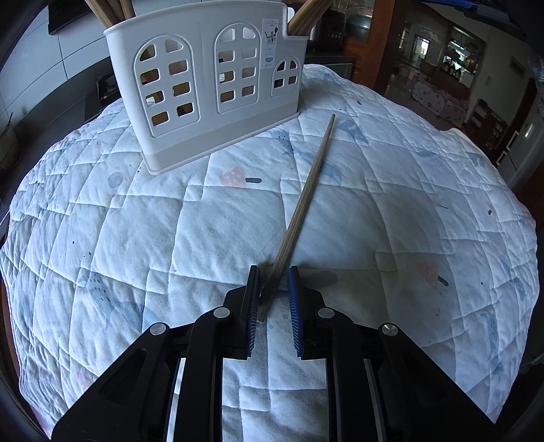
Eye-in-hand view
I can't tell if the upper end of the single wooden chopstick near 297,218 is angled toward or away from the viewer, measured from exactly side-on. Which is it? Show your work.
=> Ends: upper 334,114; lower 257,320
Axis, lower to upper (right, down, forward): (0.35, -0.77, 0.54)
Result: Away
